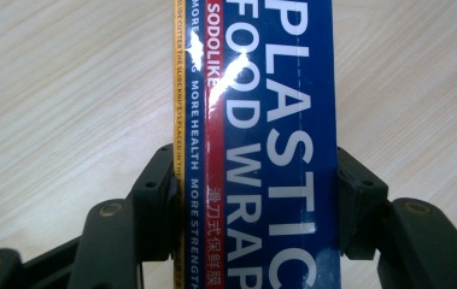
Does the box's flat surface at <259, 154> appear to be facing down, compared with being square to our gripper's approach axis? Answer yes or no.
no

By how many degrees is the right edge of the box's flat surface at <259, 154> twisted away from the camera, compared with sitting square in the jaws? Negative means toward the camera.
6

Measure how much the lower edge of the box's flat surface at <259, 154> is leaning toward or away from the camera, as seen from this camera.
2 deg toward the camera

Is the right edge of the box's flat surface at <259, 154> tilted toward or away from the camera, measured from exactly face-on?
away from the camera

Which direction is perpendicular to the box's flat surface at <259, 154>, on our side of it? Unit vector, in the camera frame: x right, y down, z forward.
[0.13, -0.07, -0.99]

